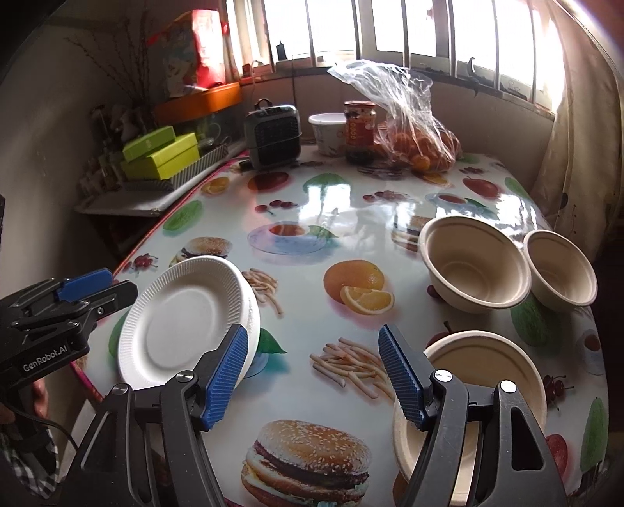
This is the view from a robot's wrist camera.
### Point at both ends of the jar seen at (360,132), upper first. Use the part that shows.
(361,100) and (359,163)

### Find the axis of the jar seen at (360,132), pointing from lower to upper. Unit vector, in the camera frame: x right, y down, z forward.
x=-0.05, y=-0.73, z=-0.68

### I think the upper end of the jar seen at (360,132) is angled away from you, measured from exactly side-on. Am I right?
No

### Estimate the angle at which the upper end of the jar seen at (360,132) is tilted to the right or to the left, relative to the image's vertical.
2 degrees right

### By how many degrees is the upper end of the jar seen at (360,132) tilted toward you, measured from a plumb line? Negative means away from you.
-1

